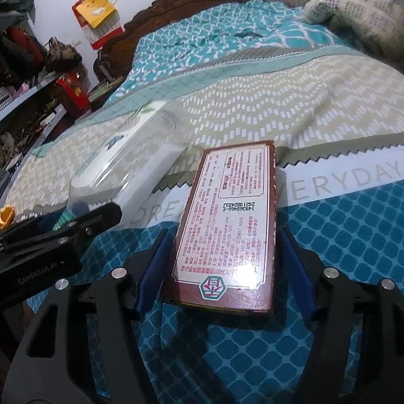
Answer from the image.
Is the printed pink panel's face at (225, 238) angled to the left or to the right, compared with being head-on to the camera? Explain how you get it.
Normal (right, down, forward): [-0.36, -0.59, -0.72]
Result: To the left
